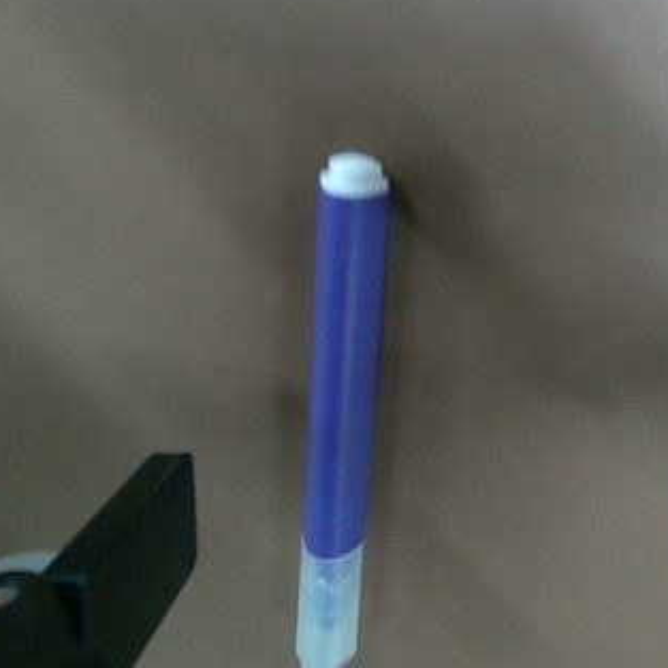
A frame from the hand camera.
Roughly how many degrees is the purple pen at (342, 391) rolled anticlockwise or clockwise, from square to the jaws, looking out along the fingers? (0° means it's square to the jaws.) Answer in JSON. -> {"direction": "clockwise", "degrees": 7}
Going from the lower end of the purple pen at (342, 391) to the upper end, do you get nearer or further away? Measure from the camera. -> Nearer.
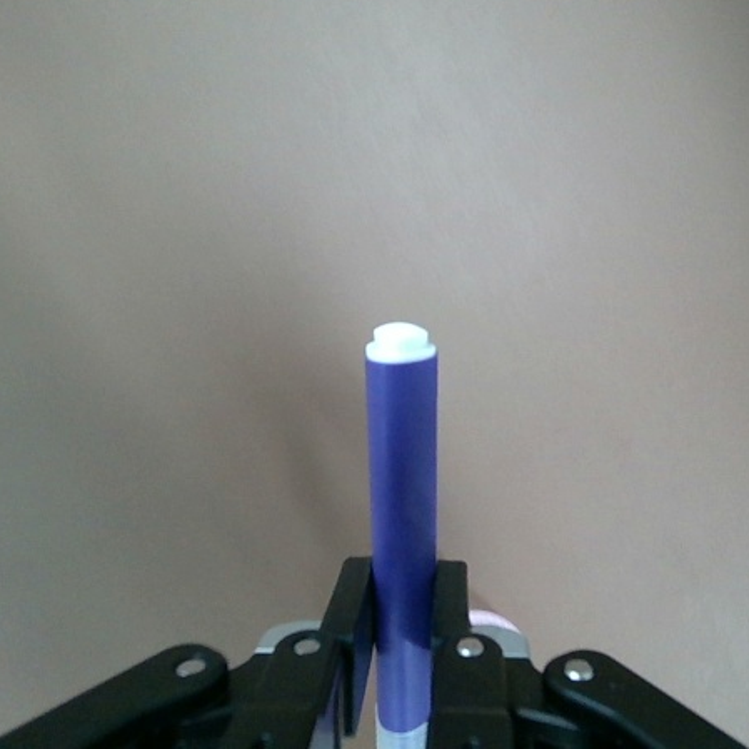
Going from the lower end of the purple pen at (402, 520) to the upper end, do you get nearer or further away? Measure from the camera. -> Nearer.
